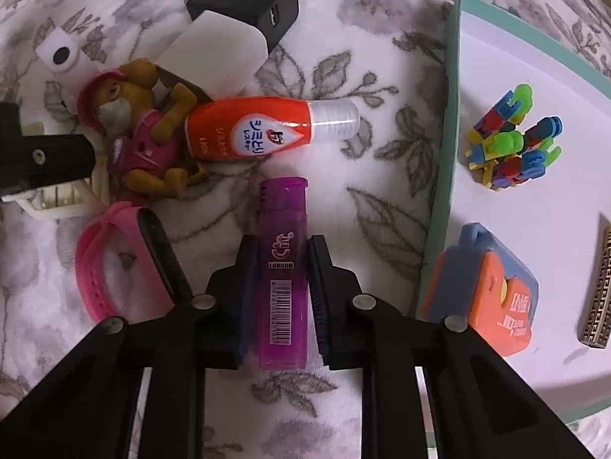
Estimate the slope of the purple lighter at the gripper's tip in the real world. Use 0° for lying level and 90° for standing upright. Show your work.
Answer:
Ends: upper 282,176; lower 280,371
Axis, lower to upper (right, down, forward): x=-0.01, y=-0.99, z=0.11
Up: x=0.04, y=-0.13, z=-0.99
Result: 1°
